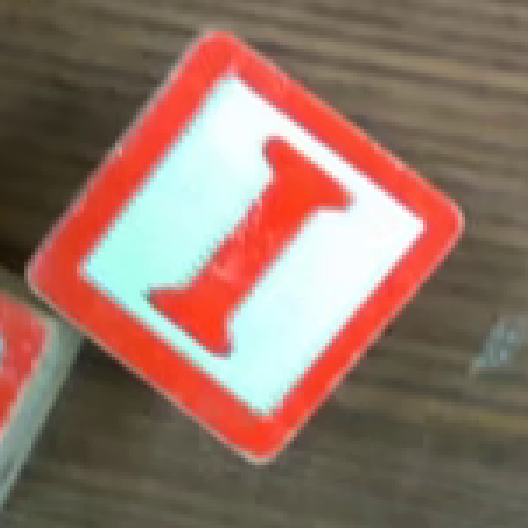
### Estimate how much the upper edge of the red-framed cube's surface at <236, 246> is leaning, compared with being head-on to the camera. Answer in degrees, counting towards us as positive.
-2

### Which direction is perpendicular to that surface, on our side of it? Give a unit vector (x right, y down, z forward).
(0.03, -0.02, -1.00)

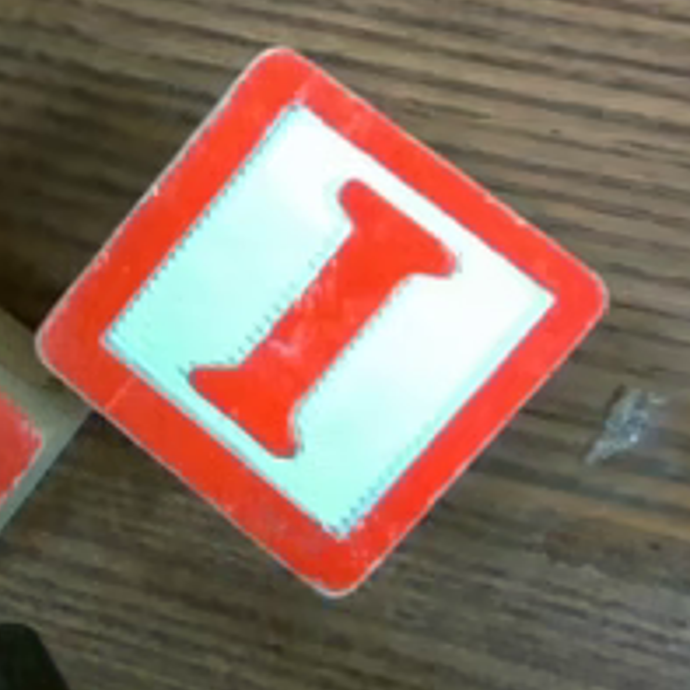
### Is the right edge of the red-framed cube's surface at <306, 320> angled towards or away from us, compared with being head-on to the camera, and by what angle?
Away by 2°.

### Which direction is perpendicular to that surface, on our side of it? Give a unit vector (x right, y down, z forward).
(0.07, 0.07, -0.99)

